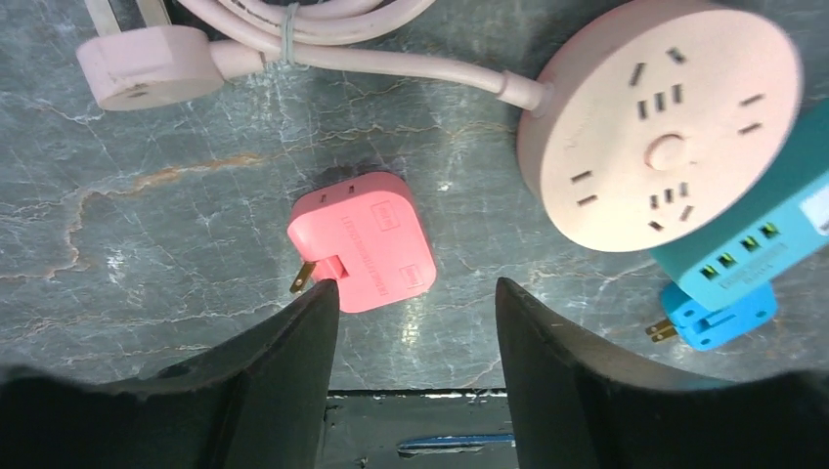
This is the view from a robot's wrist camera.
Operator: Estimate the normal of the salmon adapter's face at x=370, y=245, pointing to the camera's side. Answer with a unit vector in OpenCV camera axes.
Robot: (0.14, 0.60, -0.79)
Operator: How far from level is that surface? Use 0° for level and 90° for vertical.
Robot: 1 degree
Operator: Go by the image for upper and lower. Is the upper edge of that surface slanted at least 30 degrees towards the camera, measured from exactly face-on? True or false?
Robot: True
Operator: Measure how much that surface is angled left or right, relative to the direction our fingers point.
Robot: 8 degrees right
